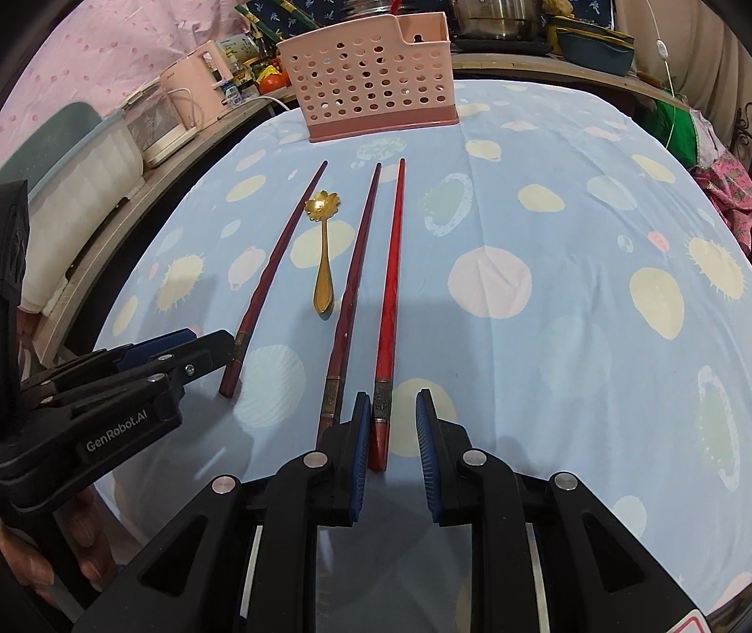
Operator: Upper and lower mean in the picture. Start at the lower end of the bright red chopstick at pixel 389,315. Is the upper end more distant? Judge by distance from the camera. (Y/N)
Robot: Y
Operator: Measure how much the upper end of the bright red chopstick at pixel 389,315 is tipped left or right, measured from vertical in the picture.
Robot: 5° right
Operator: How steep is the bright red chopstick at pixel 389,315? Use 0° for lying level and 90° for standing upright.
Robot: 0°
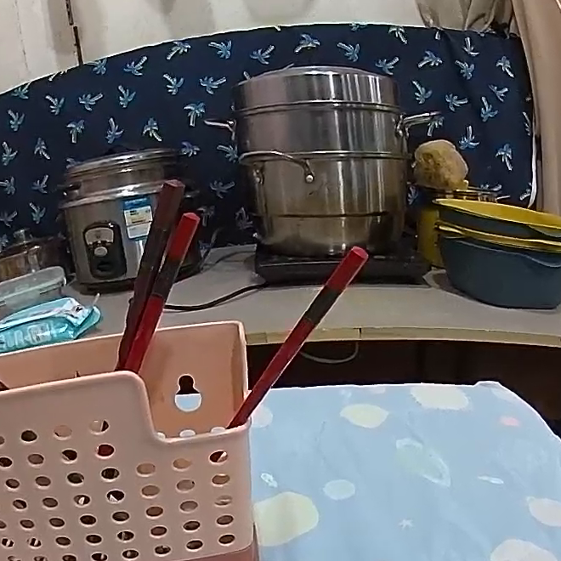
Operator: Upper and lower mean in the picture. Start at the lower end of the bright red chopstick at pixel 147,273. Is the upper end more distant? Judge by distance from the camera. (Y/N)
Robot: N
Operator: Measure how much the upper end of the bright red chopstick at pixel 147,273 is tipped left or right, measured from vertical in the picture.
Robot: 17° right
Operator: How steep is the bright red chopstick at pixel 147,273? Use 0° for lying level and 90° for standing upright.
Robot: 64°
